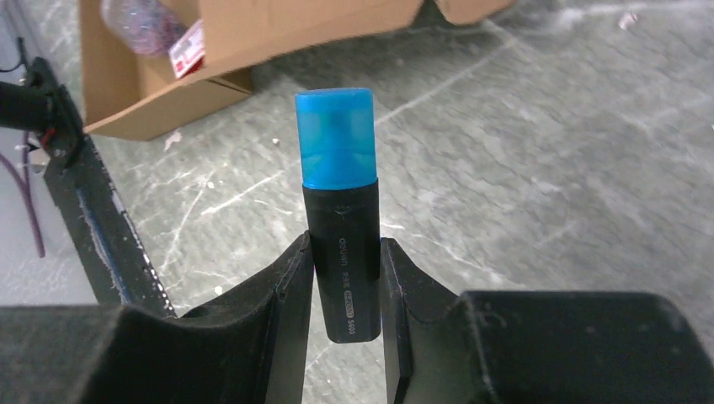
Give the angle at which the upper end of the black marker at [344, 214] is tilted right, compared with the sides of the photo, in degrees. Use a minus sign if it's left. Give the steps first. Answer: Ends: upper [338, 88]; lower [350, 342]
Result: -3
